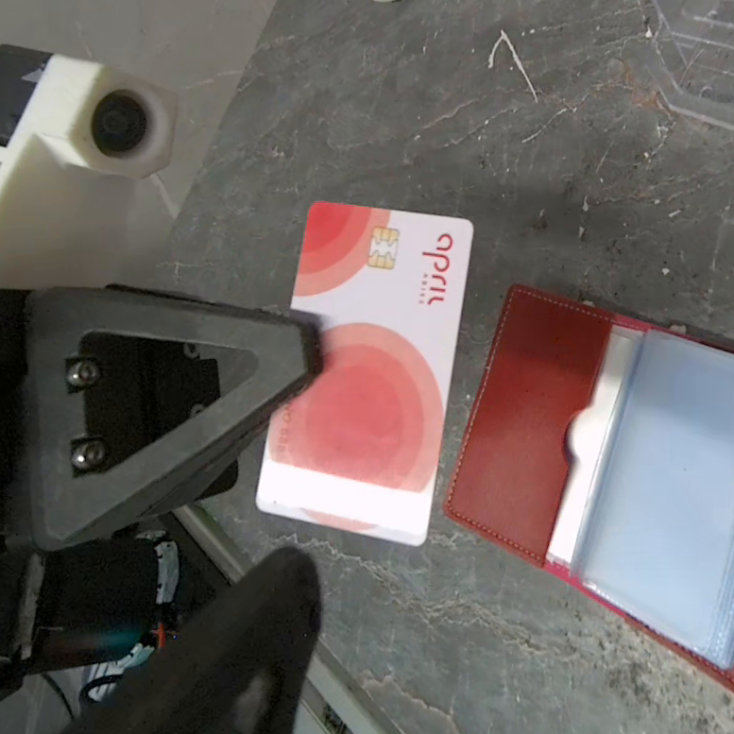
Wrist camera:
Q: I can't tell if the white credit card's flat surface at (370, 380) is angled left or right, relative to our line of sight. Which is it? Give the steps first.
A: Normal (right, down, forward): x=-0.56, y=0.05, z=-0.83
Result: left
